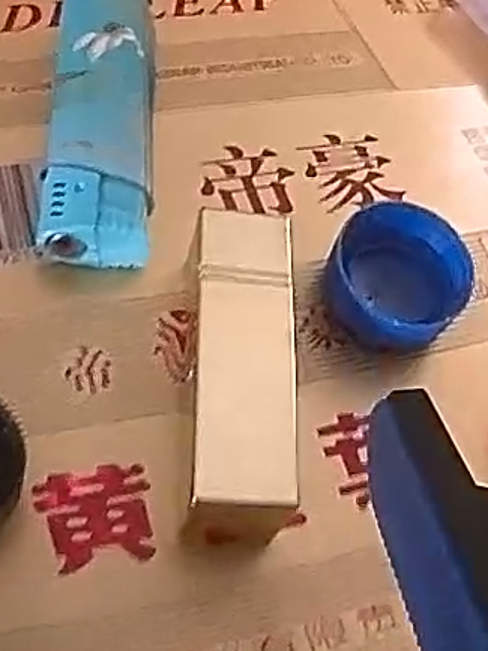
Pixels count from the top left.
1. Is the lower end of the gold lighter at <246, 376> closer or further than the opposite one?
closer
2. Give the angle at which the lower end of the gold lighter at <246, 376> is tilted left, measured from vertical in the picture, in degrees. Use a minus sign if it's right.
0
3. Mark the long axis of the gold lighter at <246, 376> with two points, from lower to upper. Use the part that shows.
<245, 542> and <246, 209>
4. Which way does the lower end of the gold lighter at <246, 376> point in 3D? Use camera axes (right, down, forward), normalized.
[0.00, 0.86, -0.51]
